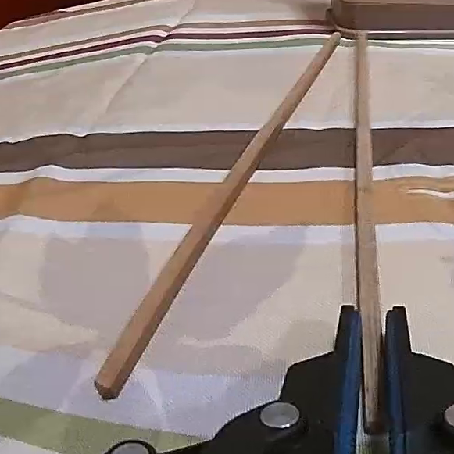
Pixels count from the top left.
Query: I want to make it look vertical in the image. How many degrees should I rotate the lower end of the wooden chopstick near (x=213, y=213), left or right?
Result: Turn it right by 33°.
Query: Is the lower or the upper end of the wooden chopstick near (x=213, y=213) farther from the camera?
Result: Upper.
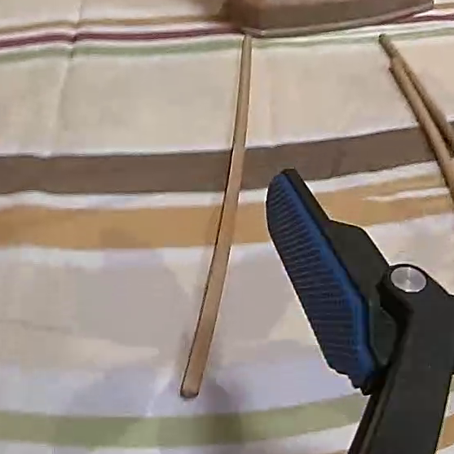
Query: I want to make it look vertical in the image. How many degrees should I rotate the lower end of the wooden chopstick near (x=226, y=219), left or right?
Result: Turn it right by 10°.
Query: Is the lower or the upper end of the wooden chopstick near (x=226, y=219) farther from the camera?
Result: Upper.
